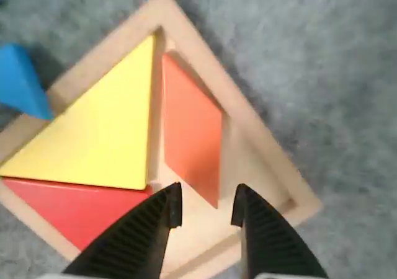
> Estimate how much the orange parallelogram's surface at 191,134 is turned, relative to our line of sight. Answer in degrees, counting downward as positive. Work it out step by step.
Normal (right, down, forward): (-0.16, 0.32, -0.94)
Result: 18
